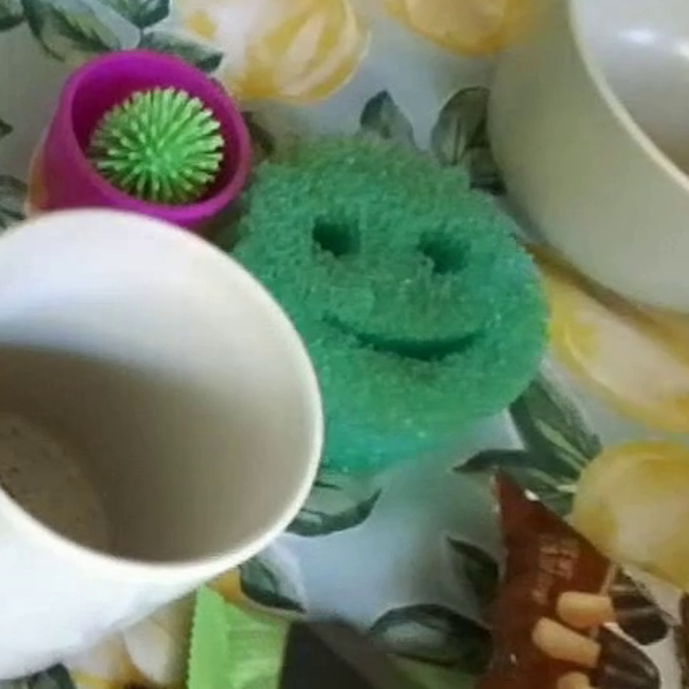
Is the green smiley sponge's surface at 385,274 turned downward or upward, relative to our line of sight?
upward
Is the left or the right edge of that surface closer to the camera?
the left edge
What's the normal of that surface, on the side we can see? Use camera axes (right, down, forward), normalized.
(0.55, -0.46, -0.69)
